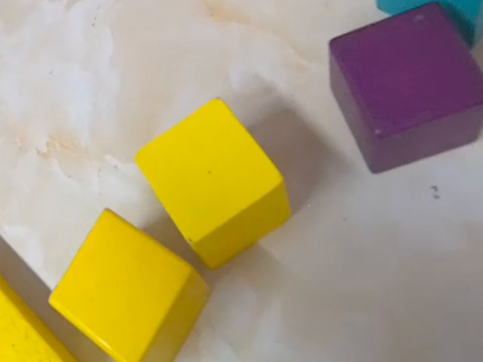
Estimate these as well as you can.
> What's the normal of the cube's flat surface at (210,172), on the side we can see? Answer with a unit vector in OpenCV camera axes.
(-0.13, -0.31, -0.94)
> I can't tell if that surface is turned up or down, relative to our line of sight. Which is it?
Up
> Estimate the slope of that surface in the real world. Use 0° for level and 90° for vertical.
1 degree
